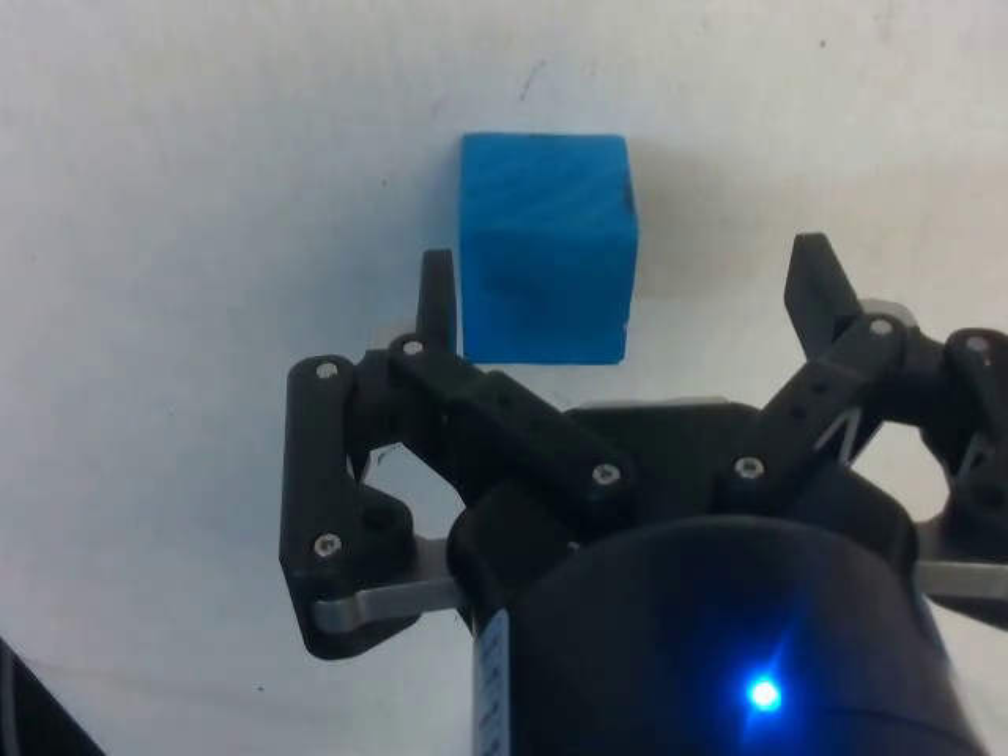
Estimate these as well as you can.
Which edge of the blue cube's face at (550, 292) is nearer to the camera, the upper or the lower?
upper
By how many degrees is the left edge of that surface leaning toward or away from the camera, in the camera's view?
0°
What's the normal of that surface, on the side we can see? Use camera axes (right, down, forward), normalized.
[-0.04, 0.69, -0.73]
